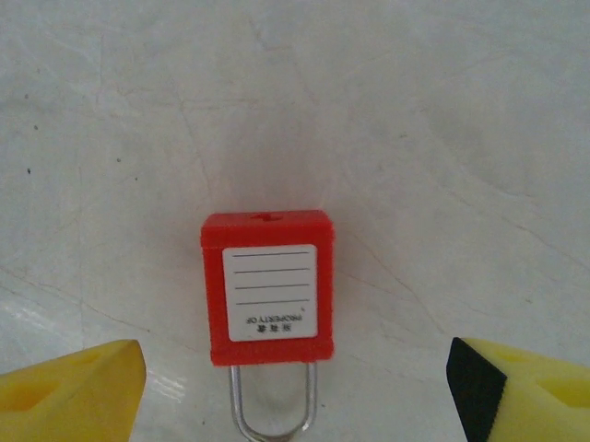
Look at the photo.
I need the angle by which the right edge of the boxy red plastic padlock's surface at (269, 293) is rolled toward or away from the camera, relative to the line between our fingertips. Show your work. Normal (right, down, forward): x=0.08, y=0.22, z=-0.97
Line between the fingertips: x=1.00, y=-0.01, z=0.00
Result: Away by 5 degrees.
